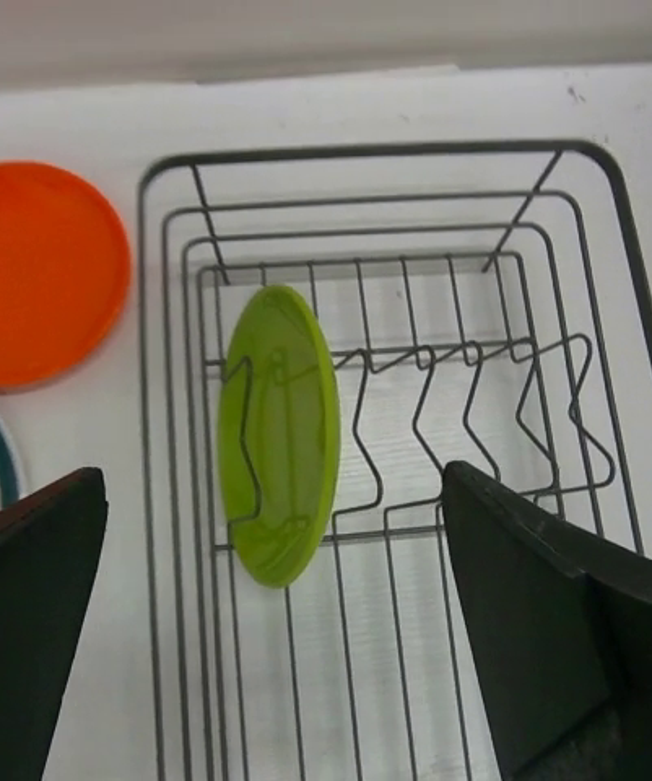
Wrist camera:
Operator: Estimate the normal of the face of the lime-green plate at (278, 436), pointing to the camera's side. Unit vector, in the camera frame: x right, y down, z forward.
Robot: (-0.87, -0.02, -0.49)
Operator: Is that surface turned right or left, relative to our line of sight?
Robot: left
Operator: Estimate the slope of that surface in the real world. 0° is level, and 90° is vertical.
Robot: 67 degrees
